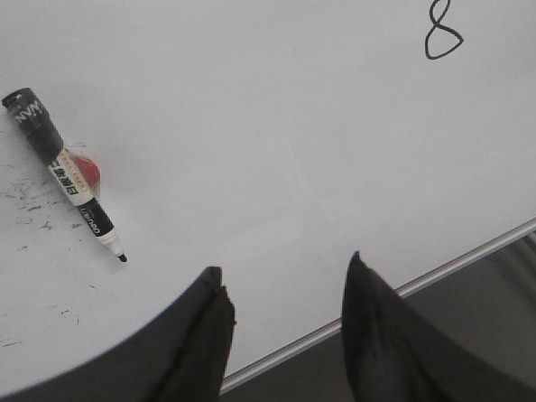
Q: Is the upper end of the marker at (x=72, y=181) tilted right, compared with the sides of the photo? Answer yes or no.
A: no
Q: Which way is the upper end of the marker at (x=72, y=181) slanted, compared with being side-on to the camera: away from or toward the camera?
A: toward
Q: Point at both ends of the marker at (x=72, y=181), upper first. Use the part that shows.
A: (x=13, y=92) and (x=125, y=261)
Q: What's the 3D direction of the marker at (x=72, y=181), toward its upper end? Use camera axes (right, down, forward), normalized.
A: [-0.33, -0.81, -0.48]
